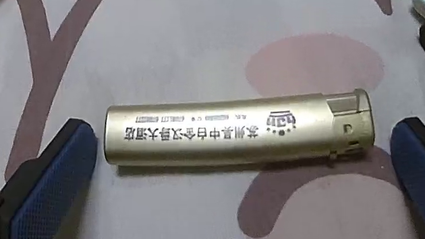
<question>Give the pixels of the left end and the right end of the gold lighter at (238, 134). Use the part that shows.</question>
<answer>(103, 137) and (373, 119)</answer>
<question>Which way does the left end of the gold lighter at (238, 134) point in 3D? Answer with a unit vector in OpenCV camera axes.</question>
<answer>x=-0.99, y=0.06, z=0.09</answer>
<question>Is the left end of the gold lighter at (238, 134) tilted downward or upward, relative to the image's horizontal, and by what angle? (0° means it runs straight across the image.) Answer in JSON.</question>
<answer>{"direction": "down", "degrees": 4}</answer>
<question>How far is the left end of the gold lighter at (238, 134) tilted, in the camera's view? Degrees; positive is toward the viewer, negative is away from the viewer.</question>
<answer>-1</answer>
